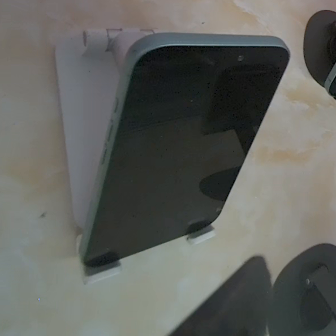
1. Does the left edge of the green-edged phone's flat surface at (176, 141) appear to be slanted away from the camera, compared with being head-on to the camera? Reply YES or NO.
NO
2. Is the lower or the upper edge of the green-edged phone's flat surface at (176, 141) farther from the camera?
the lower edge
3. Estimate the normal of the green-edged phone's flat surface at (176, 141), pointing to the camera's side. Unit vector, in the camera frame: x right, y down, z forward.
x=0.33, y=0.76, z=-0.56
